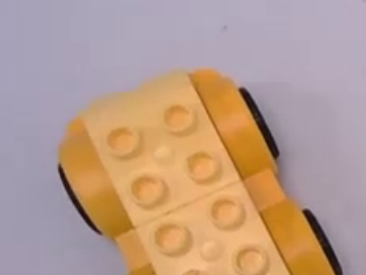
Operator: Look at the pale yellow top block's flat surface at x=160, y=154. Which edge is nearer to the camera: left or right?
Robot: Right
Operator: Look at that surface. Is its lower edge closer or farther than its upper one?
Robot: Closer
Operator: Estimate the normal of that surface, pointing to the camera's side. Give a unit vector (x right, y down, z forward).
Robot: (-0.20, -0.34, -0.92)
